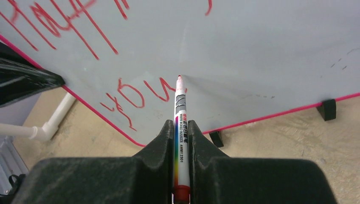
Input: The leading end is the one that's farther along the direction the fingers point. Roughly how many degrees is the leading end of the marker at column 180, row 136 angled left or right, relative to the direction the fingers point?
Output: 1° left.
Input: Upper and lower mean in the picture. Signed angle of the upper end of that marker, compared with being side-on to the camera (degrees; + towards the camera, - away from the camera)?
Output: -56
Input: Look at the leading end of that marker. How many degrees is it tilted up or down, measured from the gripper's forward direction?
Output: 15° down.
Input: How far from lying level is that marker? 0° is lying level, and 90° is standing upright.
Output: 33°.
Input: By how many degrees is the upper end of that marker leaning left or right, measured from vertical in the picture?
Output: 1° left.
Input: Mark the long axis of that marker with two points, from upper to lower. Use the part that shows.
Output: column 179, row 75 and column 181, row 203
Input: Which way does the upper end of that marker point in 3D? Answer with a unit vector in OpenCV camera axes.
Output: (-0.01, -0.52, 0.86)
